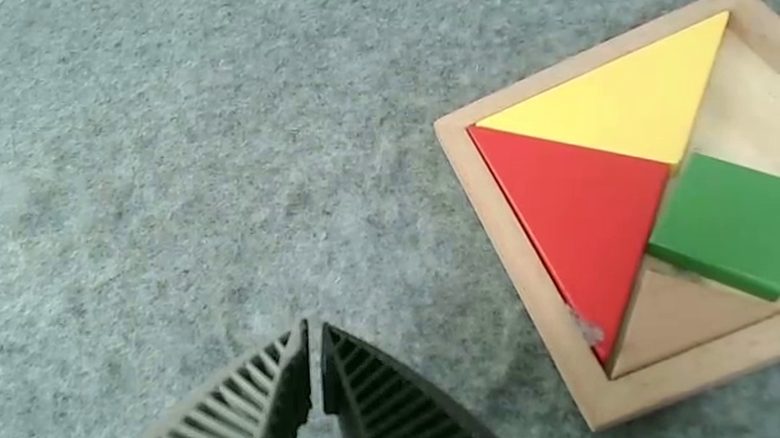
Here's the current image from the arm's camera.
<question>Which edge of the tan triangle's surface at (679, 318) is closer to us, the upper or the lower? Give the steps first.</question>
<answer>Normal (right, down, forward): [-0.25, -0.47, -0.85]
Result: Lower.</answer>
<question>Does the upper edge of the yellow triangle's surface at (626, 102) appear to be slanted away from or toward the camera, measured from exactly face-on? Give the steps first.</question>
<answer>Normal (right, down, forward): [-0.25, -0.51, -0.83]
Result: Away.</answer>
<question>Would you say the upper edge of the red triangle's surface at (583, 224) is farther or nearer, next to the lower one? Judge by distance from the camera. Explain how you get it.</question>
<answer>Normal (right, down, forward): [-0.26, -0.50, -0.83]
Result: Farther.</answer>
